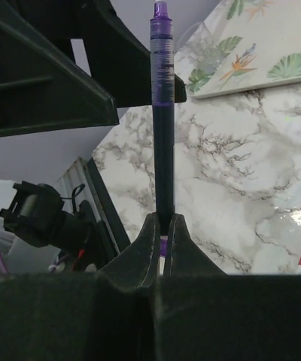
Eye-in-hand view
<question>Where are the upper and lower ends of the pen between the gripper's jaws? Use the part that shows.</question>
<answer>column 161, row 0 and column 165, row 235</answer>
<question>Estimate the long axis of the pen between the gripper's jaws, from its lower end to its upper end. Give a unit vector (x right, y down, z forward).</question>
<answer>x=-0.03, y=-0.95, z=-0.32</answer>
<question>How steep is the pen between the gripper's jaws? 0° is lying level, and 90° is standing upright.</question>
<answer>40°</answer>
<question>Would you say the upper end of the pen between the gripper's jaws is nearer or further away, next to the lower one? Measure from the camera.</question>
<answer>Nearer</answer>
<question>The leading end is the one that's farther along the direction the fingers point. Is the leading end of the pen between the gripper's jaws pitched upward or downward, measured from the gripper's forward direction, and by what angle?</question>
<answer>Up by 59°</answer>
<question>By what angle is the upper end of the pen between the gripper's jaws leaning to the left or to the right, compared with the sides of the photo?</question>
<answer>Left by 1°</answer>
